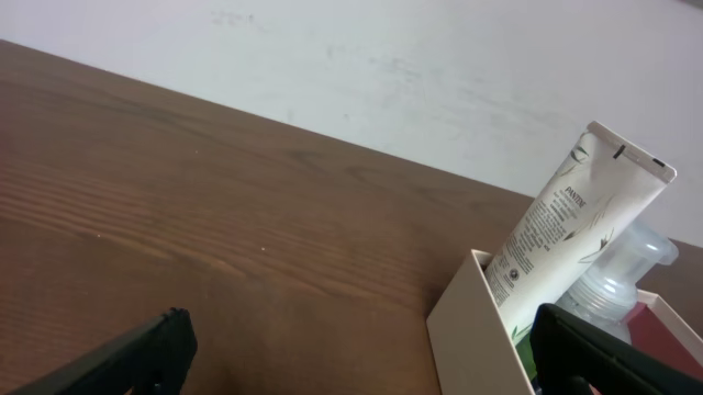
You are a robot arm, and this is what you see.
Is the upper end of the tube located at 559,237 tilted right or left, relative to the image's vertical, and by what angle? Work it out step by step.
Ends: upper 638,140; lower 489,322
Result: Right by 39 degrees.
